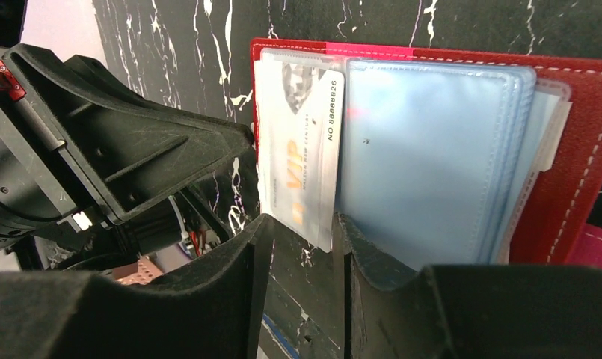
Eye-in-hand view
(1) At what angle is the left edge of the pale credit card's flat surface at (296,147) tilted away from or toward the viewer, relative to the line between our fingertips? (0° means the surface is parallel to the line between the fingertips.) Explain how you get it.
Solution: Normal (right, down, forward): [-0.78, 0.27, -0.56]
Line between the fingertips: [1.00, -0.01, -0.04]
Result: Away by 50°.
